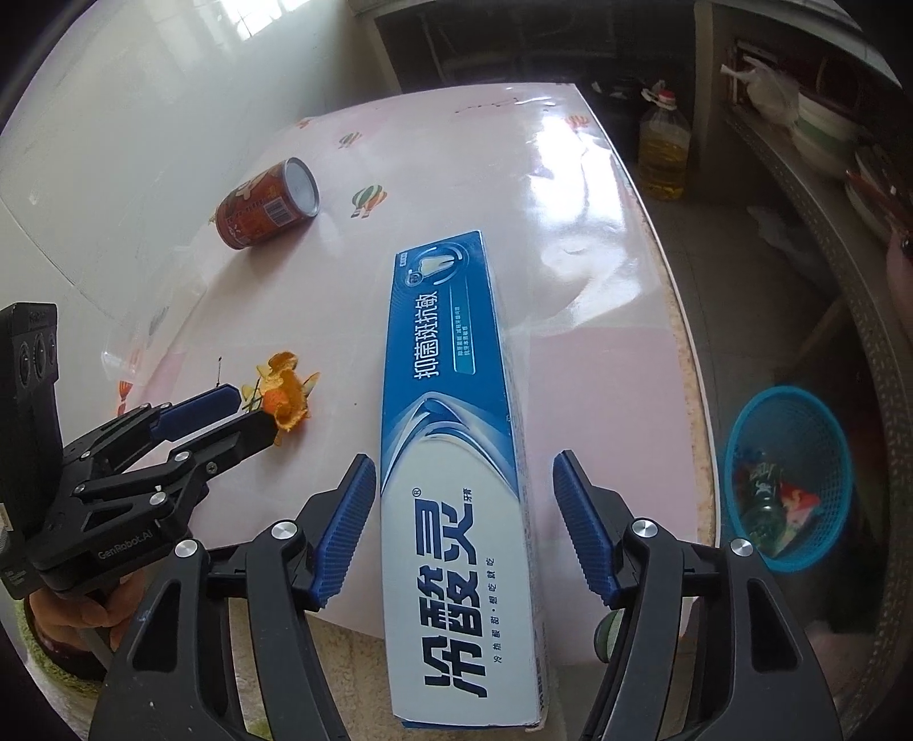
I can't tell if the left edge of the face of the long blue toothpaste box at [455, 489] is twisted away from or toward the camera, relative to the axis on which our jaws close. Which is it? away from the camera
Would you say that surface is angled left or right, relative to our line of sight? left
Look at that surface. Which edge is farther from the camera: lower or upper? the upper edge
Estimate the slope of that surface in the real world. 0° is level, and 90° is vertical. 2°
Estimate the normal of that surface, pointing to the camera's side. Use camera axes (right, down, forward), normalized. [-0.27, -0.49, -0.83]
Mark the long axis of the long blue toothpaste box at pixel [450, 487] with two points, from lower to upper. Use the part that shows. [470, 734] and [438, 232]
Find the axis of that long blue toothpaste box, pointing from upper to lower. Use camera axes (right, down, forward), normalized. [0.06, 0.85, -0.53]
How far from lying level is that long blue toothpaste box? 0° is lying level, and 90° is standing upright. 1°
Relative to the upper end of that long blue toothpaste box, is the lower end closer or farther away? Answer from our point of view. closer
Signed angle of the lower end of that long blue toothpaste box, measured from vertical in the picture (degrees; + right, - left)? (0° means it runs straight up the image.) 4
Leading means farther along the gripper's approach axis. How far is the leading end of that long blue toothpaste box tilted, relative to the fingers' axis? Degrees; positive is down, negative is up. -44
